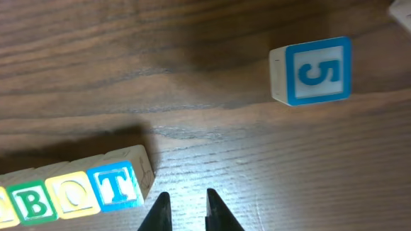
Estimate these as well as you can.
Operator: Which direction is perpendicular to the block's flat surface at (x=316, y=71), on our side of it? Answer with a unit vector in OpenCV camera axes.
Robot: [-0.03, 0.20, -0.98]
